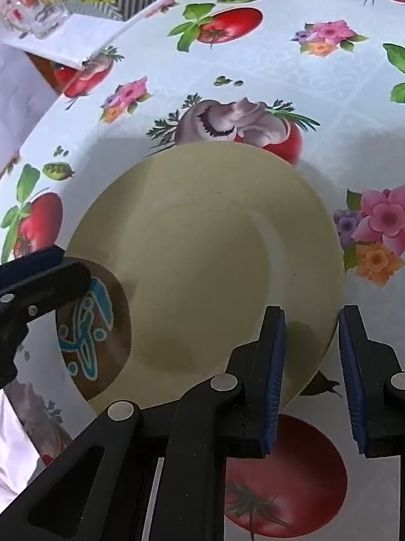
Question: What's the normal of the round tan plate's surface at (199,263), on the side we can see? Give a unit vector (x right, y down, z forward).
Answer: x=-0.47, y=-0.22, z=-0.86

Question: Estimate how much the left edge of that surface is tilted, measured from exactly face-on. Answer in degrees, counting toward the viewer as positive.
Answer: -29

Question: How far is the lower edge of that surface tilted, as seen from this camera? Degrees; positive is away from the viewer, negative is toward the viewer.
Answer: -16

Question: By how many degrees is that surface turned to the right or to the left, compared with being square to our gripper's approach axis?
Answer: 14 deg left

